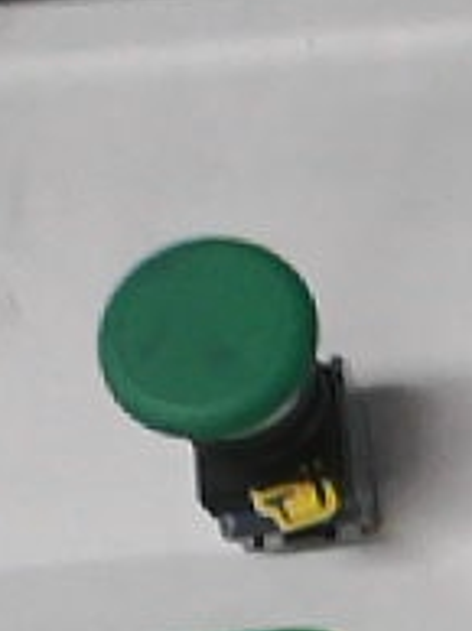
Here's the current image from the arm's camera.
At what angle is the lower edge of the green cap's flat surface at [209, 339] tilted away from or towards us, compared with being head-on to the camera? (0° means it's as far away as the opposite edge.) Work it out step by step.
Normal (right, down, forward): (-0.20, -0.49, -0.85)
Result: 29° towards us
